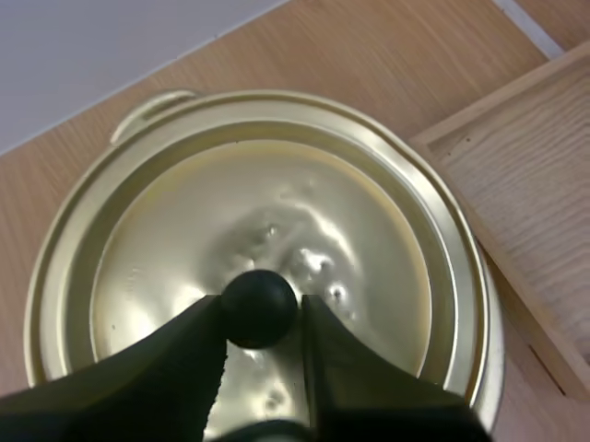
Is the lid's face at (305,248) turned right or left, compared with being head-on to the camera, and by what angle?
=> Right by 2°
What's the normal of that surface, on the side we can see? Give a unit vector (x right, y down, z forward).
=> x=0.01, y=-0.13, z=-0.99
